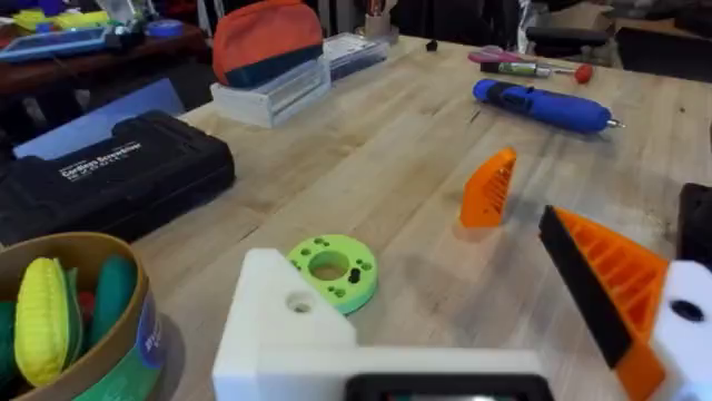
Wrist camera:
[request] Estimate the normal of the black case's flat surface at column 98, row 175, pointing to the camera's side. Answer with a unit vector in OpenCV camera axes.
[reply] x=0.00, y=-0.80, z=-0.60
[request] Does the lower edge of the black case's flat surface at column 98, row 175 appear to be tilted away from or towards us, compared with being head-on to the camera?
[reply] towards
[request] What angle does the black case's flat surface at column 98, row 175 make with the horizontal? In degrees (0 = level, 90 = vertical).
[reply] 1°
